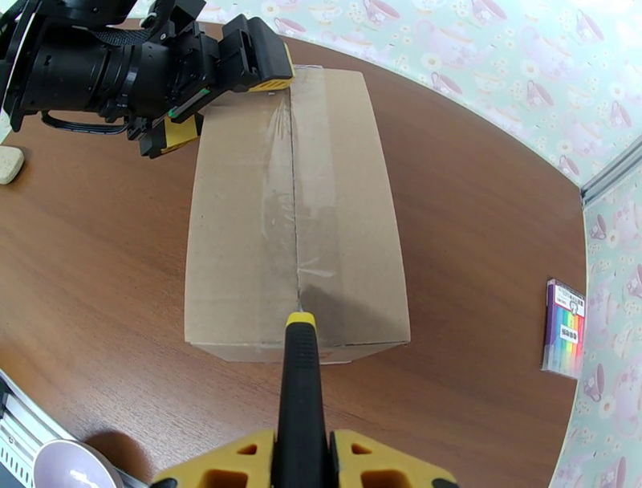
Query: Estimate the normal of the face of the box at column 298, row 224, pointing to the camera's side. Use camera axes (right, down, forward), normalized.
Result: (0.15, -0.41, -0.90)
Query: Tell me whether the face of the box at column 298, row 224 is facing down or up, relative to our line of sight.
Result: up
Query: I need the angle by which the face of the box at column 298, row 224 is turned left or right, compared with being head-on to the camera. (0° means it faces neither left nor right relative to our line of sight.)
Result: 6 degrees right
